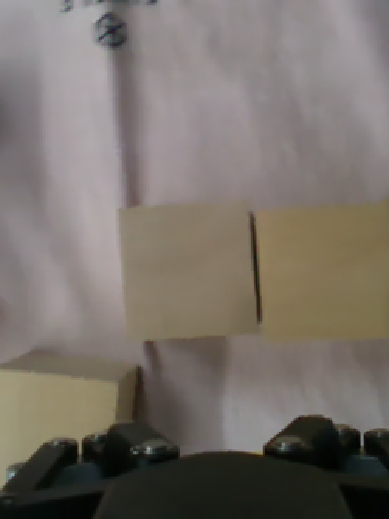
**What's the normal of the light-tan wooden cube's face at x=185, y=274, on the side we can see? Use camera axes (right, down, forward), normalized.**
[-0.10, -0.02, -0.99]

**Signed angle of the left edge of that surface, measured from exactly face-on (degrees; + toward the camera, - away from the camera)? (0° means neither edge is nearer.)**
-7

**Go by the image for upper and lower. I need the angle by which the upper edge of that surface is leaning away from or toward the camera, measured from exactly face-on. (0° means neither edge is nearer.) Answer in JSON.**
{"direction": "none", "degrees": 0}

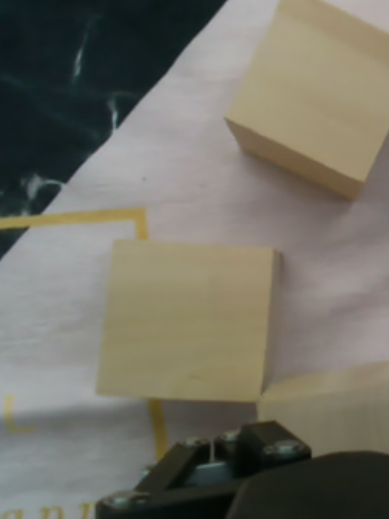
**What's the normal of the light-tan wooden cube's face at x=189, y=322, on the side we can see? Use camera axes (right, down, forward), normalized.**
[-0.17, -0.04, -0.98]

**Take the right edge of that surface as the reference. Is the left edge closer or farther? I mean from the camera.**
Farther

